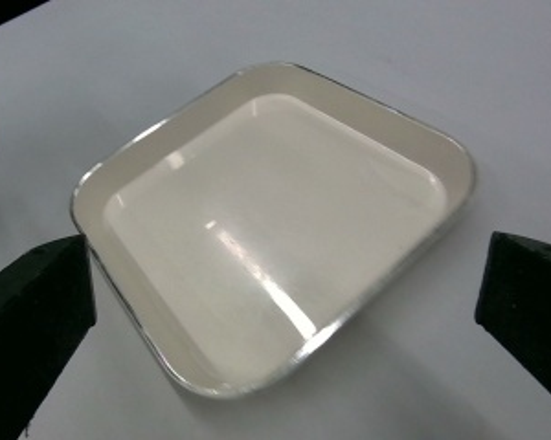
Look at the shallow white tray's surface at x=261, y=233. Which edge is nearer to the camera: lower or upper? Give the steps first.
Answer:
Normal (right, down, forward): (-0.17, -0.59, -0.78)
Result: Lower.
